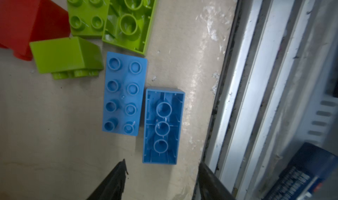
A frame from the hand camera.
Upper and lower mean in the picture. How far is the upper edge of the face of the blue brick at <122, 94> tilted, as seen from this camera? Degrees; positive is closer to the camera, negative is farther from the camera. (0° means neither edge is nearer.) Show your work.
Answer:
Normal (right, down, forward): x=0.10, y=0.19, z=-0.98
Result: 9
